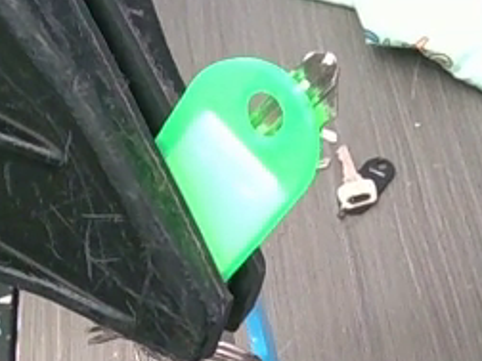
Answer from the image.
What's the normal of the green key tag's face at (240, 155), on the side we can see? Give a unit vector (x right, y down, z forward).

[-0.47, 0.26, -0.84]

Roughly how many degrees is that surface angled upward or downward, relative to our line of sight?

15 degrees downward

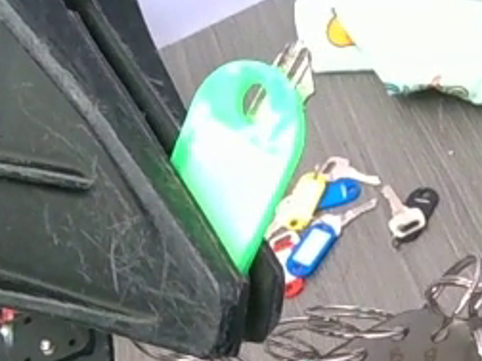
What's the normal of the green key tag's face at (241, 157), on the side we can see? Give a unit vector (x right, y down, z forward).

[-0.58, -0.05, -0.81]

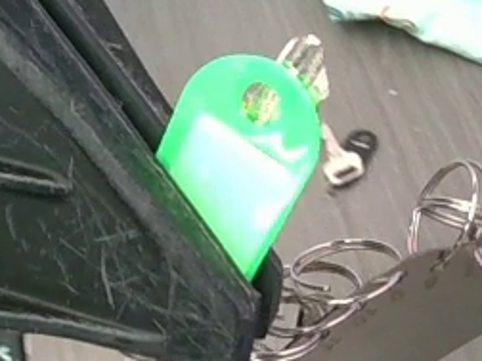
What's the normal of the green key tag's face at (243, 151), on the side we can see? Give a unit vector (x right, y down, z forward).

[-0.37, 0.18, -0.91]

